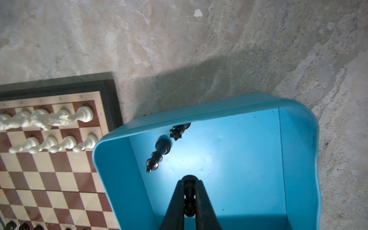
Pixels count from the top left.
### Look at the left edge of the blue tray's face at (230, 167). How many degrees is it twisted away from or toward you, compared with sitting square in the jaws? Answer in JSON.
{"direction": "away", "degrees": 9}

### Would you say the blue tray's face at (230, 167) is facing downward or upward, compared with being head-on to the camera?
Down

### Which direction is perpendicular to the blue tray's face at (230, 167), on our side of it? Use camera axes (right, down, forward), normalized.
[-0.18, 0.25, -0.95]

